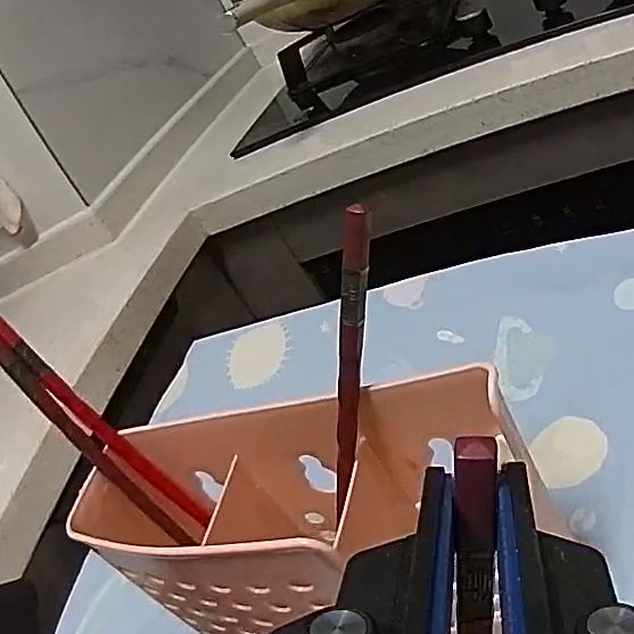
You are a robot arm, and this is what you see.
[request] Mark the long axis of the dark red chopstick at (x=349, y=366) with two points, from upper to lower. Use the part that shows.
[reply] (x=360, y=204) and (x=343, y=528)
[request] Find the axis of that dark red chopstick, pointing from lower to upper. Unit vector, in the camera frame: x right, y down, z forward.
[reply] x=0.03, y=-0.90, z=-0.44
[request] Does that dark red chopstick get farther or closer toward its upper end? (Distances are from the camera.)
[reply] Closer
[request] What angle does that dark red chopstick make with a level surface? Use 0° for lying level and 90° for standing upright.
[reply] 58°
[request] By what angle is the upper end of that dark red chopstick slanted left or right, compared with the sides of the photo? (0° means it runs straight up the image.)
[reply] 3° right
